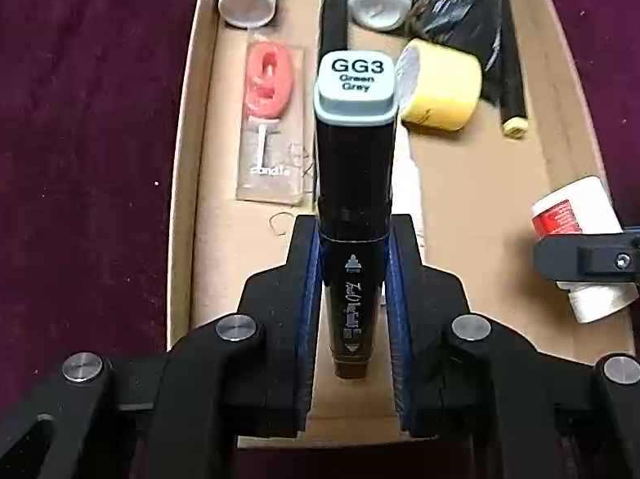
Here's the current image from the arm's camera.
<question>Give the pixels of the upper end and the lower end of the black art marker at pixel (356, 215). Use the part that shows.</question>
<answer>(360, 51) and (351, 378)</answer>
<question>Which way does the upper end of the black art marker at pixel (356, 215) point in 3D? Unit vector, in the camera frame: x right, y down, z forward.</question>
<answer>[-0.03, -0.63, -0.78]</answer>
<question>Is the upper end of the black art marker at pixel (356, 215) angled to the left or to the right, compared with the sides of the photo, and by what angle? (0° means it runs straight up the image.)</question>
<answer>to the right by 2 deg</answer>
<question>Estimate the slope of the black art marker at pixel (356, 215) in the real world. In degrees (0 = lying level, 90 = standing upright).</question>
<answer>60 deg</answer>
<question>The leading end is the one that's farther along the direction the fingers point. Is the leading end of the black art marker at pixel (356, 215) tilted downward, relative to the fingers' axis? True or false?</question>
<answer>true</answer>
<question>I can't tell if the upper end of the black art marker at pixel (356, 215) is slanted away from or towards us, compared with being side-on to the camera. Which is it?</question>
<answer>towards us</answer>
